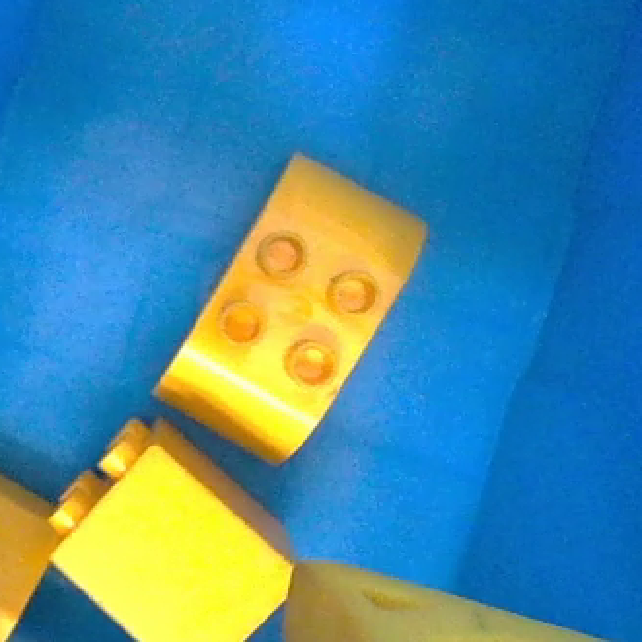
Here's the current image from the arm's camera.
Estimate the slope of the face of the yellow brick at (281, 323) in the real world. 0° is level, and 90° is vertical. 2°.
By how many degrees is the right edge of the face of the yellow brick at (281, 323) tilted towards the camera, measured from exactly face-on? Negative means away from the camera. -6
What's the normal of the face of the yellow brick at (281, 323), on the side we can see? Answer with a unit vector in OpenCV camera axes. (0.16, 0.01, -0.99)
